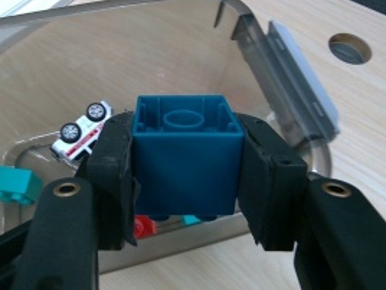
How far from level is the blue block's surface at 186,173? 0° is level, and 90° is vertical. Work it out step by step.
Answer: Normal (right, down, forward): [0.05, 0.40, -0.92]
Up: [0.13, -0.43, -0.90]
Result: 49°
